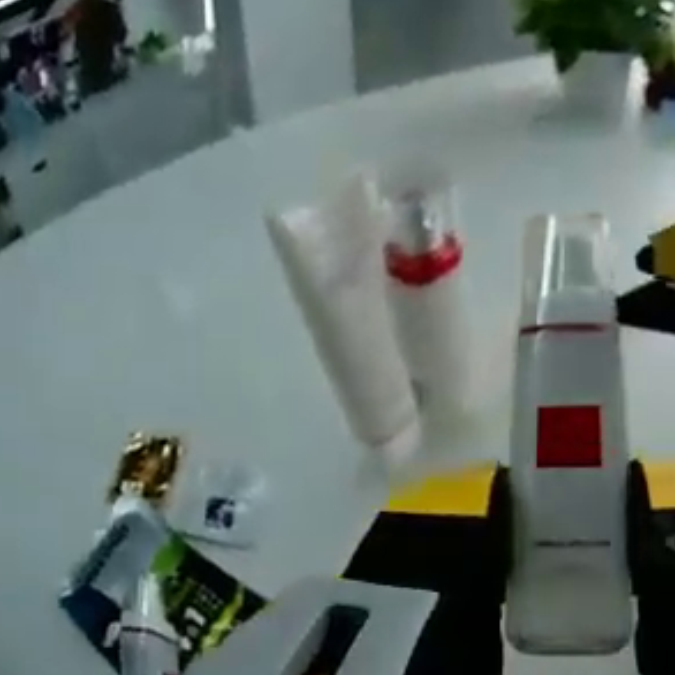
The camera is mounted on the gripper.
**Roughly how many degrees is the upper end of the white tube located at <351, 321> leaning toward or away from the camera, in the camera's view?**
36 degrees toward the camera

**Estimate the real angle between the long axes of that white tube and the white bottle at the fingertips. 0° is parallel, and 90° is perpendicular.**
65 degrees

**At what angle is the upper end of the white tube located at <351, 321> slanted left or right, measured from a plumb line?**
1 degree left

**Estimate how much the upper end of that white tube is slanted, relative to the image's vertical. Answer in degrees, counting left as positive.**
17

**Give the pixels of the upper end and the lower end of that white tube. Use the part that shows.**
<317, 187> and <395, 451>

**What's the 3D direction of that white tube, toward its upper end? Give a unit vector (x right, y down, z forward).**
(-0.26, -0.79, -0.56)

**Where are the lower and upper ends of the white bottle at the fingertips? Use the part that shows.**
<569, 653> and <568, 217>

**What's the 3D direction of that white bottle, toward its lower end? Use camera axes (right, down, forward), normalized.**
(-0.23, 0.89, -0.39)

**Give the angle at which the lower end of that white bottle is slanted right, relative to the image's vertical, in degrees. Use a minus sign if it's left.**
0

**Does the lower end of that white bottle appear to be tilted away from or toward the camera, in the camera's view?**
toward the camera

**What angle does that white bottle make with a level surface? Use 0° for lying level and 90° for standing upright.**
22 degrees

